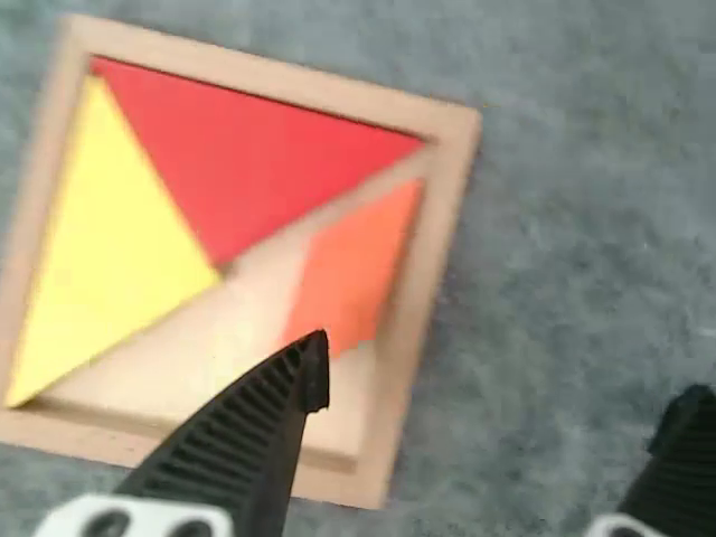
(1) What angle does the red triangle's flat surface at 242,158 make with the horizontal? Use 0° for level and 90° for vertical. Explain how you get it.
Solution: Normal (right, down, forward): x=0.05, y=0.05, z=-1.00
Up: x=0.05, y=0.04, z=-1.00
Result: 1°
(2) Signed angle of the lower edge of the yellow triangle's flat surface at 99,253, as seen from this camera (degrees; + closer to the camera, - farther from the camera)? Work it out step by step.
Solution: Normal (right, down, forward): x=0.04, y=0.06, z=-1.00
Result: -2
